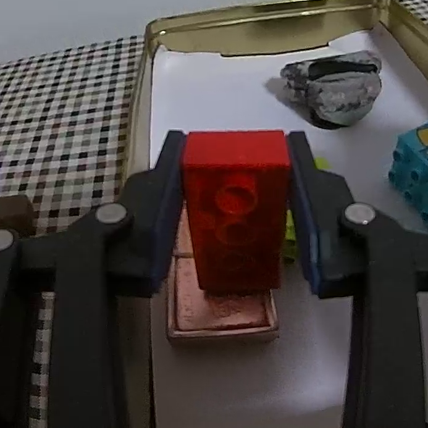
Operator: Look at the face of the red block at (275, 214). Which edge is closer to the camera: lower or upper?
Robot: upper
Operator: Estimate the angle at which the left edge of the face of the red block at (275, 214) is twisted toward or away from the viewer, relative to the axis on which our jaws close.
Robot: 2 deg away
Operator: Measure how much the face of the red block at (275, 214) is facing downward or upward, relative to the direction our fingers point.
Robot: 4 deg down
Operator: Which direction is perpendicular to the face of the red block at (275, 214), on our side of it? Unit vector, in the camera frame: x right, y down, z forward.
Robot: [-0.07, 0.71, -0.70]
